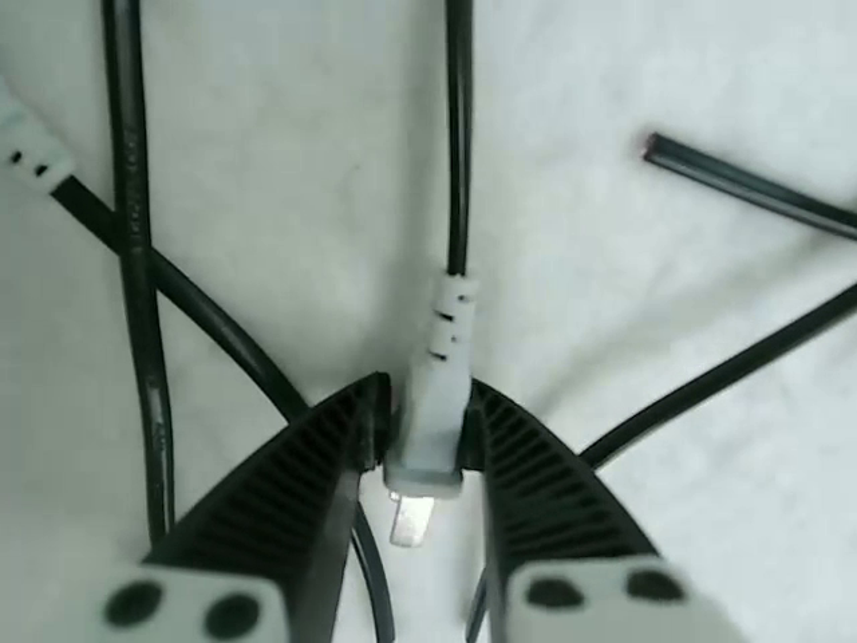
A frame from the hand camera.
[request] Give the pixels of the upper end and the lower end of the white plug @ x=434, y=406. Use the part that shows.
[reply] x=461, y=276 and x=406, y=546
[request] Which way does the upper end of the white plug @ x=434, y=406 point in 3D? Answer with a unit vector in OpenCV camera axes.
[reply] [0.17, -0.93, -0.33]
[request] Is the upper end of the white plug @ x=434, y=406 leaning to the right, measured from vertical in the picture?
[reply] Yes
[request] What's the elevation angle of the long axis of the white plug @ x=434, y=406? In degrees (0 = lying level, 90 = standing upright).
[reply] 4°
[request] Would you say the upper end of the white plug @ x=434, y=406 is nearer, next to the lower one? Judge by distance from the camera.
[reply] Yes
